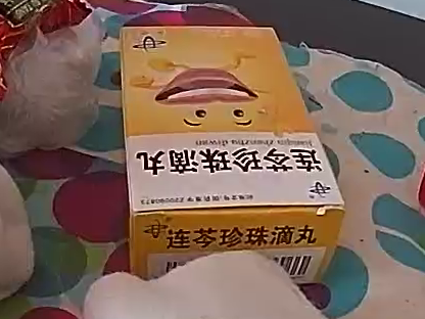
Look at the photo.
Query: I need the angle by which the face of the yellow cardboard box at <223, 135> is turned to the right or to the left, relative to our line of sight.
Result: to the right by 9 deg
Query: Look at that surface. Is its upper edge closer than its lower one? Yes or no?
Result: no
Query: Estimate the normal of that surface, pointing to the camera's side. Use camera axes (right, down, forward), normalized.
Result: (0.09, -0.75, -0.66)
